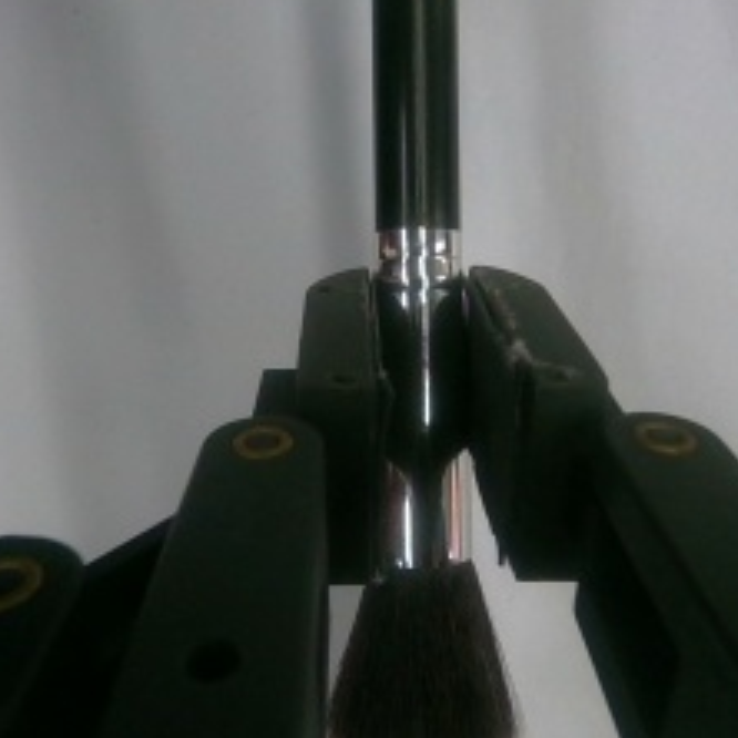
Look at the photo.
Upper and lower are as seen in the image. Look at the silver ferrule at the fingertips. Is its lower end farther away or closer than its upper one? Farther away.
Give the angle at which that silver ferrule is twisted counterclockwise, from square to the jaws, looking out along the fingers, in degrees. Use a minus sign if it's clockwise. 1
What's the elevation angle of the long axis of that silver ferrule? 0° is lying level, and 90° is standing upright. 6 deg.
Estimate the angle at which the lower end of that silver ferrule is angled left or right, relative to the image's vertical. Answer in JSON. {"direction": "right", "degrees": 1}
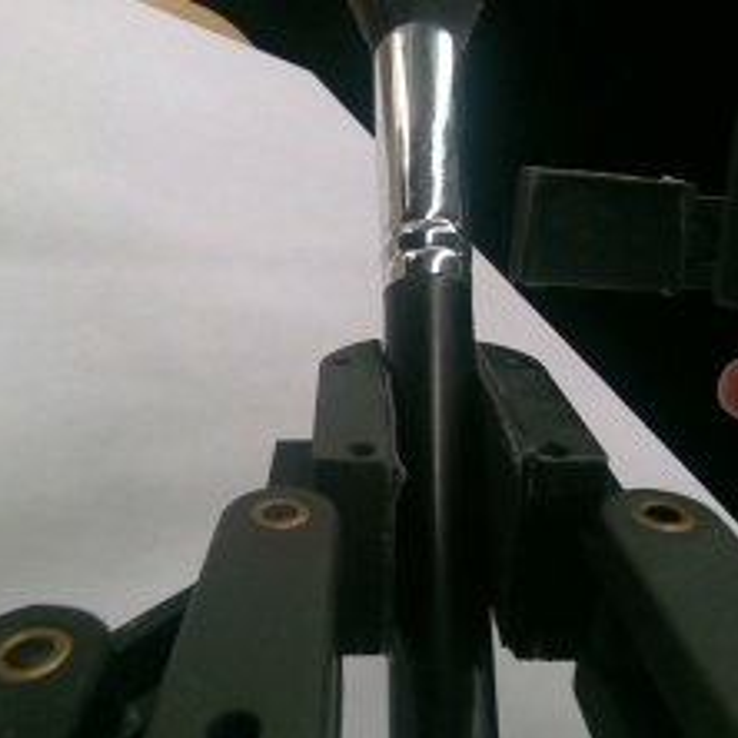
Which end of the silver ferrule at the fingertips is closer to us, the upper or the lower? Lower.
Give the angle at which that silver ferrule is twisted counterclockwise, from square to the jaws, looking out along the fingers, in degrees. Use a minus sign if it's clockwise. 0
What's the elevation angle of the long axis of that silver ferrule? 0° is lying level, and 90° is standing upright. 25 deg.
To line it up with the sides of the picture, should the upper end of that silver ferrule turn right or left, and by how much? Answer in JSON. {"turn": "right", "degrees": 3}
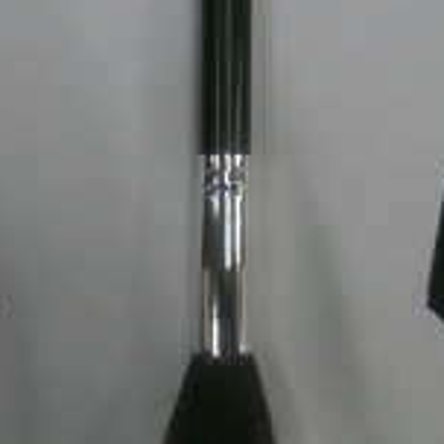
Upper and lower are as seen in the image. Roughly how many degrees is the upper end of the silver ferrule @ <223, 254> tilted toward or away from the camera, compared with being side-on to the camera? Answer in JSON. {"direction": "away", "degrees": 2}
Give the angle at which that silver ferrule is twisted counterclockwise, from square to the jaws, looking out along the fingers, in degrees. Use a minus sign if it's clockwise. -2
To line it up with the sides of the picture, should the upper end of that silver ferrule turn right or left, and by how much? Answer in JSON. {"turn": "left", "degrees": 1}
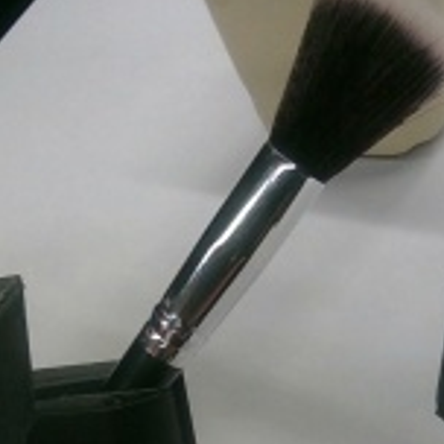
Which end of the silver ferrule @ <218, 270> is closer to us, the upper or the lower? Upper.
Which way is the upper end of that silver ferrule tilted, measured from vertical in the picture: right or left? Right.
